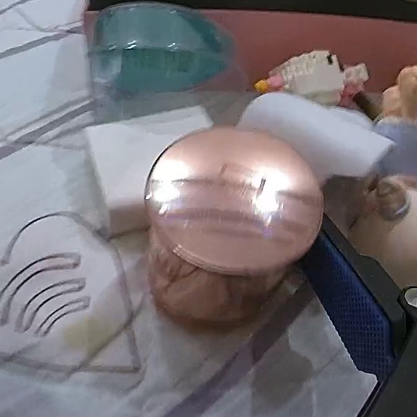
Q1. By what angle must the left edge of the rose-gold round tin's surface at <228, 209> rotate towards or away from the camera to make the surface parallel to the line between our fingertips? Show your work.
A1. Normal (right, down, forward): x=0.12, y=-0.48, z=-0.87
Line between the fingertips: x=0.98, y=-0.02, z=0.20
Result: Turn it towards the camera by 3°.

